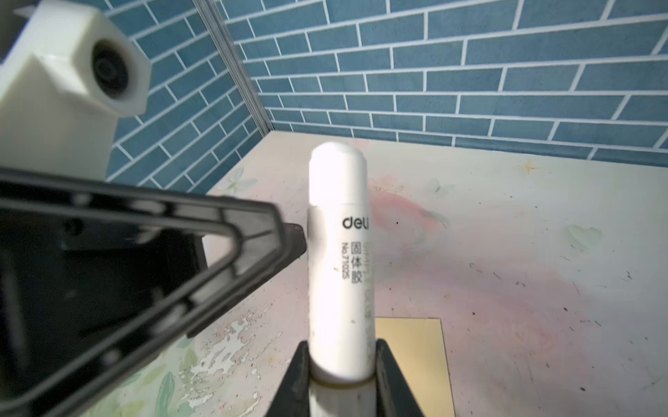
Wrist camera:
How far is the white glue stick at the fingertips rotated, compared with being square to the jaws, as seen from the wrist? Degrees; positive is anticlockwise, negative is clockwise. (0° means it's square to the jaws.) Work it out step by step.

Ends: upper x=339, y=142; lower x=344, y=416
Axis, lower to upper (right, down, forward): (-0.01, -0.99, 0.16)
Fingers: (0.01, -0.42, 0.91)
Result: 1

